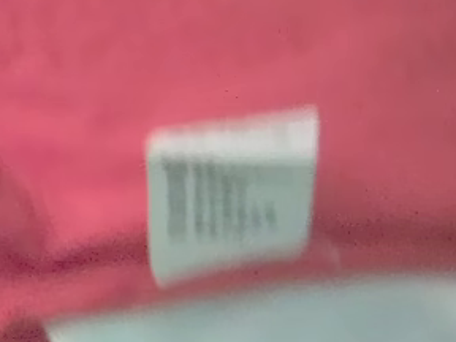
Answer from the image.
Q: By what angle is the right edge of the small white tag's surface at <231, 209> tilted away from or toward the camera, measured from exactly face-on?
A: 2° away
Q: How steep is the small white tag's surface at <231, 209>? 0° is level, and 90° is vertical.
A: 82°
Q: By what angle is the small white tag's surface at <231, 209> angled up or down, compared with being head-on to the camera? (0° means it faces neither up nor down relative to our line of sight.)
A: 42° down
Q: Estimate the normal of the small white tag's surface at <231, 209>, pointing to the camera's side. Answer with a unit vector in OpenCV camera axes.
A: (0.03, 0.65, -0.76)
